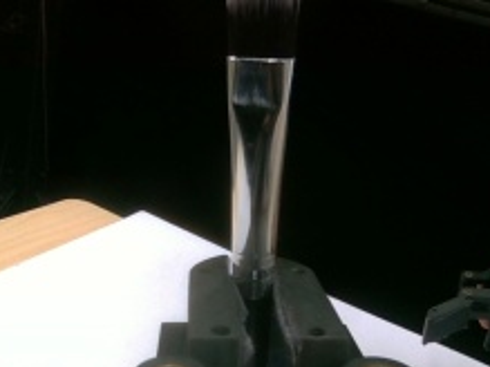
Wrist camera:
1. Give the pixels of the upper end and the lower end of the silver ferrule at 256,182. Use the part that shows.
261,57 and 252,298
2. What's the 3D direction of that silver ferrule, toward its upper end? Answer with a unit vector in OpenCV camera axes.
[0.02, -0.93, -0.36]
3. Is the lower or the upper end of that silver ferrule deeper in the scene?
The lower end
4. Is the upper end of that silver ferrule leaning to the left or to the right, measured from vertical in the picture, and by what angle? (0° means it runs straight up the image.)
To the right by 2°
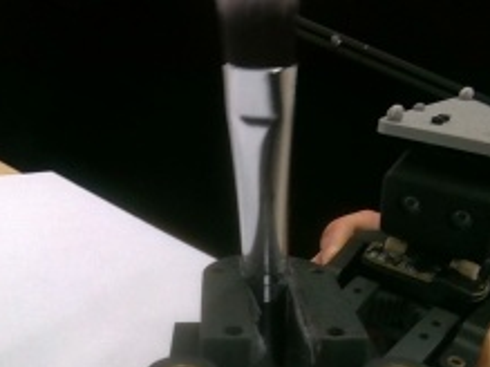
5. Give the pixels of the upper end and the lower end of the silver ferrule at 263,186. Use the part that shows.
261,63 and 266,301
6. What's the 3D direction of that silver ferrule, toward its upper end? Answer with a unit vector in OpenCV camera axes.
[-0.05, -0.84, -0.54]
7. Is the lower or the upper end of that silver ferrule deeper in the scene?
The lower end
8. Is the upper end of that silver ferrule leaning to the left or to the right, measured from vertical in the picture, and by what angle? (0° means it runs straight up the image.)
To the left by 1°
